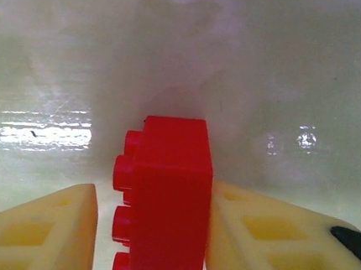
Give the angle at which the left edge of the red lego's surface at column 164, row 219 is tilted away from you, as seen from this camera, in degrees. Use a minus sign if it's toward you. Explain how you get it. Normal (right, down, forward): x=-0.01, y=0.41, z=-0.91
Result: 4
